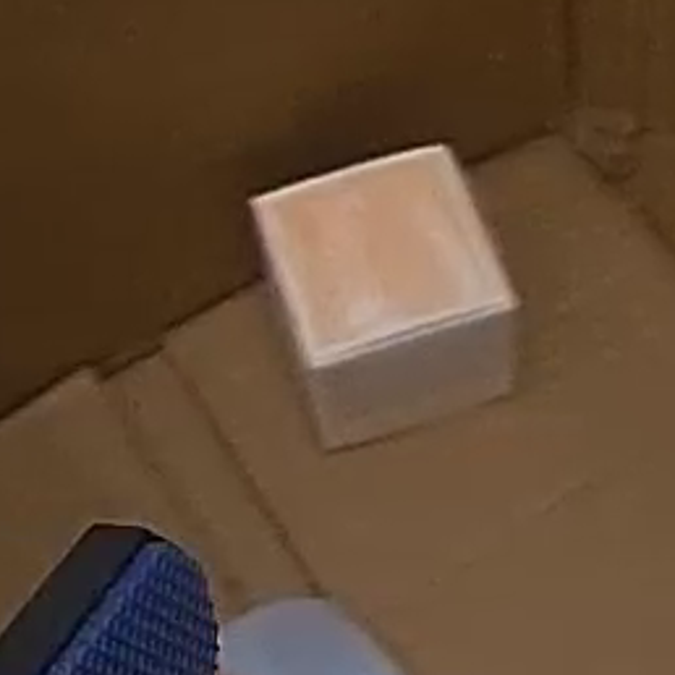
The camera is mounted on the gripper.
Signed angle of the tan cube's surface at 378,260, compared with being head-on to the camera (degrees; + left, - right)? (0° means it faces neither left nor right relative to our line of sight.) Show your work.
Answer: Normal (right, down, forward): [-0.11, -0.49, -0.86]
Result: 6
